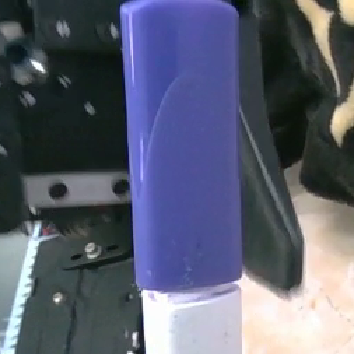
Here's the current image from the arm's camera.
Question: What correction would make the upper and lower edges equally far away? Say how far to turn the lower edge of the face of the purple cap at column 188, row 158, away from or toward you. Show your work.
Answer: Normal (right, down, forward): [0.24, 0.12, -0.96]
Result: Turn it toward me by 5°.

